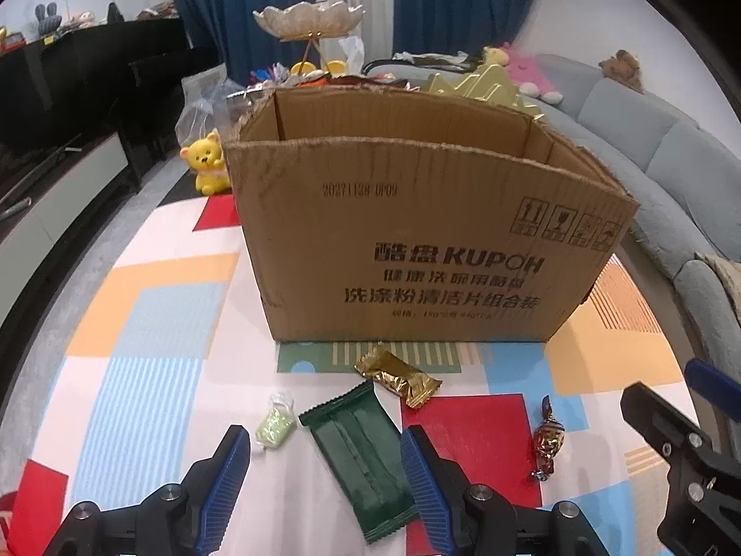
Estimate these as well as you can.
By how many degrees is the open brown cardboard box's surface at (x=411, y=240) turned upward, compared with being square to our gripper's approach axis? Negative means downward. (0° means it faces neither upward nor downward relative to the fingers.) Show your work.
Normal (right, down, forward): (0.06, 0.71, -0.70)
Fingers: (-0.15, -0.04, 0.99)
Result: -43

